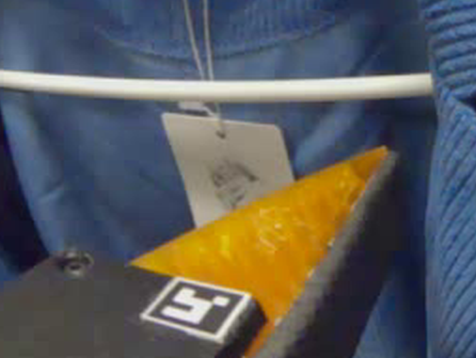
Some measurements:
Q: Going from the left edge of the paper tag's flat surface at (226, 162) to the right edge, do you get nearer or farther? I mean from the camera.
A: nearer
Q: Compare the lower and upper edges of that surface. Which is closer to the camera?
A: the upper edge
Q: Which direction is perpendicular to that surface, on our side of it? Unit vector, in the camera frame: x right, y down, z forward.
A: [-0.47, 0.50, -0.73]
